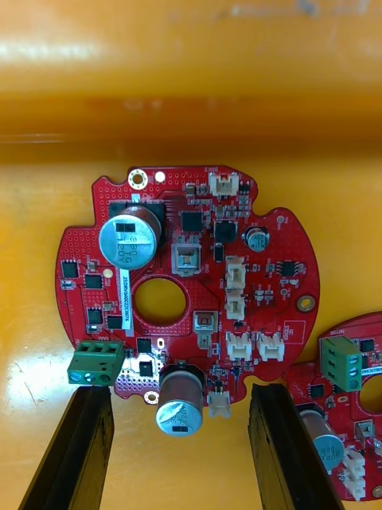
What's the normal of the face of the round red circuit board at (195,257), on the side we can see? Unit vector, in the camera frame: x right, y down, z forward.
(-0.04, 0.33, -0.94)

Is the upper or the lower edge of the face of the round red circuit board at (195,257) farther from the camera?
lower

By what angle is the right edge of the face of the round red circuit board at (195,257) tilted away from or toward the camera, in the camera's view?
toward by 2°

